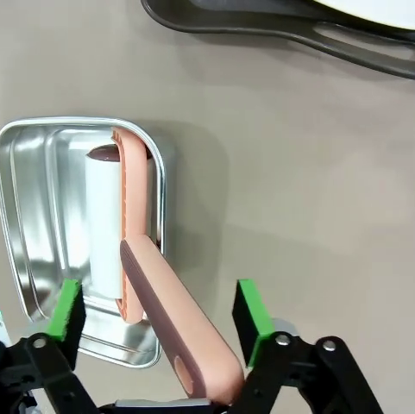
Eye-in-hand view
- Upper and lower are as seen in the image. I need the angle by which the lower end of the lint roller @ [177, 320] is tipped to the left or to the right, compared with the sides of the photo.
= right by 30°
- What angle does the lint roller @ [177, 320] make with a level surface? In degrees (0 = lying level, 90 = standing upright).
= 52°
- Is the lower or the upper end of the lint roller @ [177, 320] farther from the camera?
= upper
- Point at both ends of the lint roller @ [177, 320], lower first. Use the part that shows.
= [228, 404] and [129, 235]
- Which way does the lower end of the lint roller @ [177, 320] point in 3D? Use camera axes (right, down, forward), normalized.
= (0.45, 0.37, -0.81)
